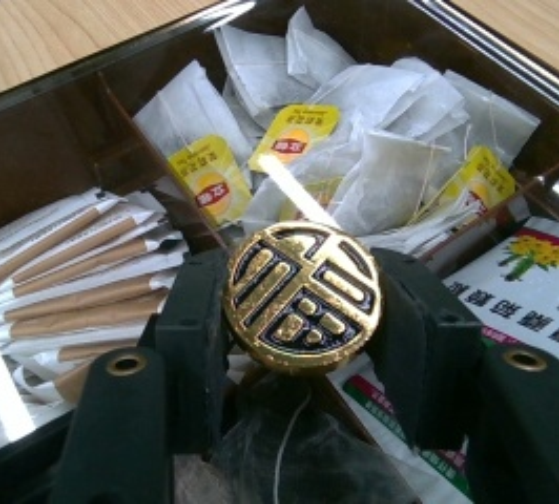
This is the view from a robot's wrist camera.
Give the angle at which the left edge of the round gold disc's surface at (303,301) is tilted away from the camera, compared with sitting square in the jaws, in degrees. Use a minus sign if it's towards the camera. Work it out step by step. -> Normal (right, down, forward): [-0.05, -0.49, -0.87]
Line between the fingertips: [1.00, 0.01, 0.05]
Result: 5
